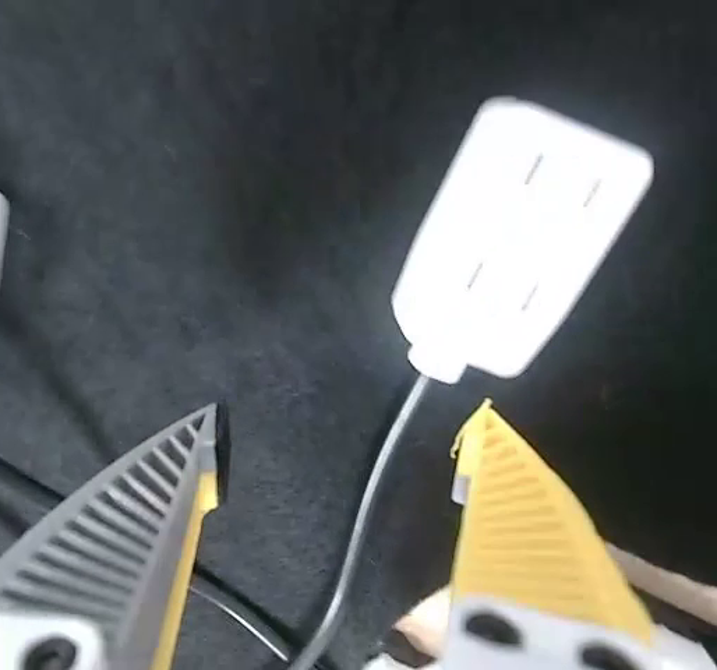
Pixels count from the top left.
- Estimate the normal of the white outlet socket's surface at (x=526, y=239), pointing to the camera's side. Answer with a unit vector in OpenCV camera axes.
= (-0.01, 0.38, -0.92)
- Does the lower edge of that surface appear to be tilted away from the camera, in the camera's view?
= yes
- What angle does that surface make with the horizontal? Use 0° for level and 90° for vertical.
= 6 degrees
